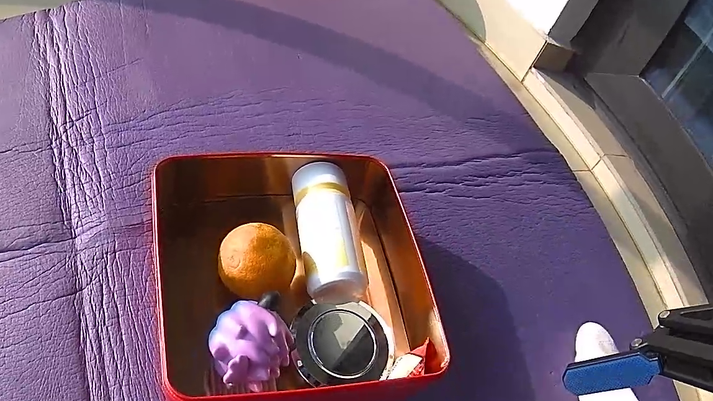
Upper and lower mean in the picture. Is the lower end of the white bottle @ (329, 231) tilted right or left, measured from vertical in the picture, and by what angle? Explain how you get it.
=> Ends: lower (340, 302); upper (315, 161)
Result: Right by 10°
